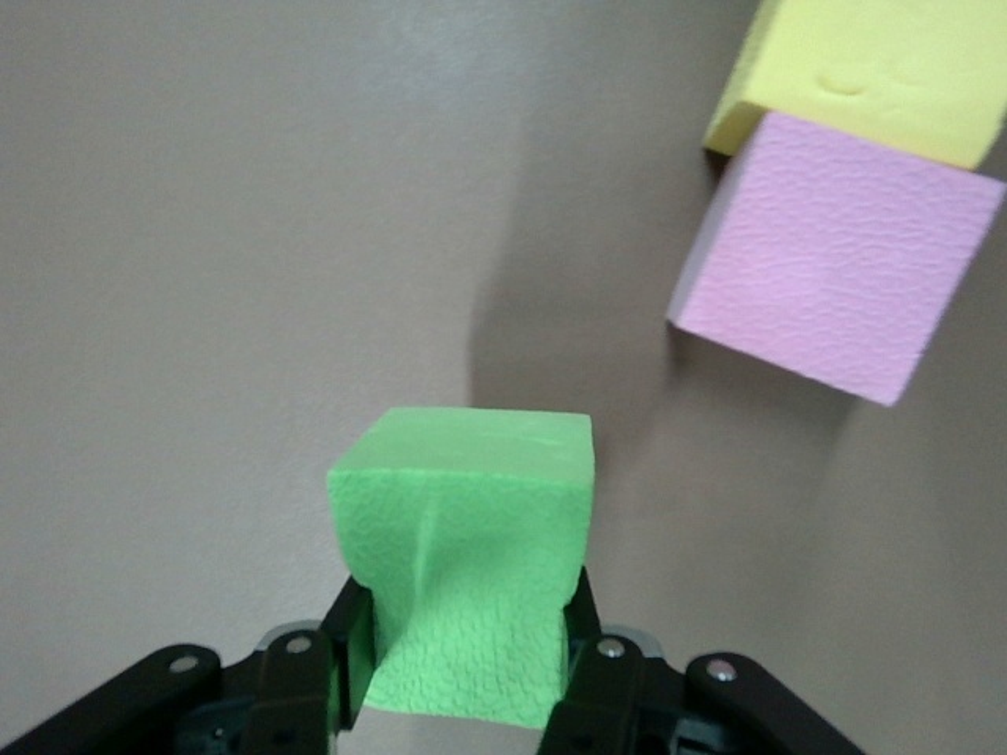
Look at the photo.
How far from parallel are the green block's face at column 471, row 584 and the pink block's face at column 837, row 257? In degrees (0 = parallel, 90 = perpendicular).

3°

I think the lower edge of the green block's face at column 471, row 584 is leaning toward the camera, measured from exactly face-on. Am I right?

no

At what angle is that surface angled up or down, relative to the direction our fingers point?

down by 6°

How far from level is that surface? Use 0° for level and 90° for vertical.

1°

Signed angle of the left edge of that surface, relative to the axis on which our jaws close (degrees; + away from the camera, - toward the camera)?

5

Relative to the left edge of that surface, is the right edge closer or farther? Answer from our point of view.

closer

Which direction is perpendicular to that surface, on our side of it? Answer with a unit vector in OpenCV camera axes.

(-0.10, 0.18, -0.98)

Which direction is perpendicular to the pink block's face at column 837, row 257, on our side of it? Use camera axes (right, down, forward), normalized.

(-0.13, 0.13, -0.98)

